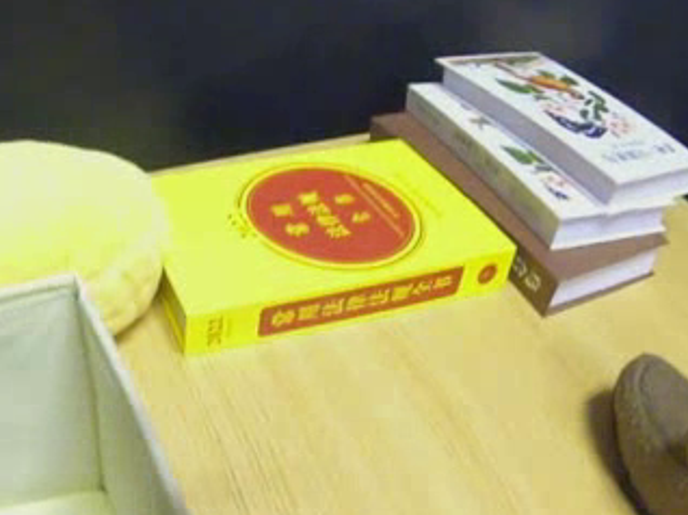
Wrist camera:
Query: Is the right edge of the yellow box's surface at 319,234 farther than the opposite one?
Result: Yes.
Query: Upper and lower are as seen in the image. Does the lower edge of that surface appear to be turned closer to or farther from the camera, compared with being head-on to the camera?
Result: Closer to the camera.
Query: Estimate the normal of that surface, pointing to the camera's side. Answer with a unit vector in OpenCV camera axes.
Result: [0.16, -0.77, -0.62]
